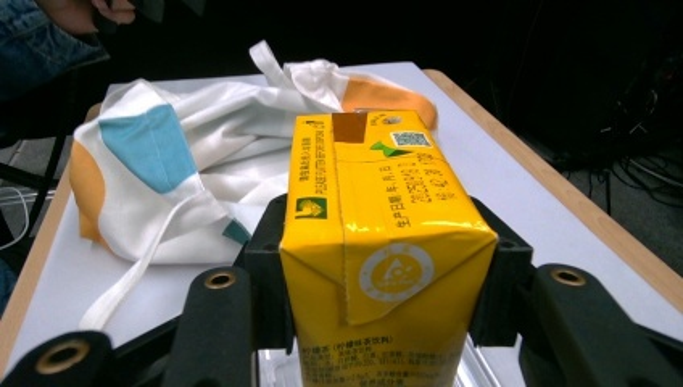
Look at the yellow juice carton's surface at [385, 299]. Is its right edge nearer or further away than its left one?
Further away

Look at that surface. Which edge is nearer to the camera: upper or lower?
Upper

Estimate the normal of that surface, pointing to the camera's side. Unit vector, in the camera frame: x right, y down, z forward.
(0.08, 0.52, -0.85)

